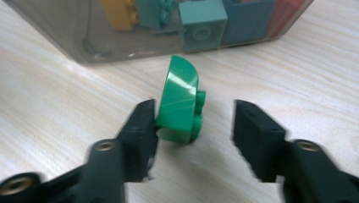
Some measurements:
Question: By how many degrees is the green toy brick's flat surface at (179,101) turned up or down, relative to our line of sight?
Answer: 24 deg up

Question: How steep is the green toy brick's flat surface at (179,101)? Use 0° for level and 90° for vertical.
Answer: 2 deg

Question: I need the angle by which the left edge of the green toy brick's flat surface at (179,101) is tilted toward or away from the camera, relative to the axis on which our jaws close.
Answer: 2 deg away

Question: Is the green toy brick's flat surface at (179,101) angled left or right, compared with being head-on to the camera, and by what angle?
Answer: 2 deg left

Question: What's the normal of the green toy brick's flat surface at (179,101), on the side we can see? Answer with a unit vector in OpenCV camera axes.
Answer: (-0.02, -0.40, -0.92)

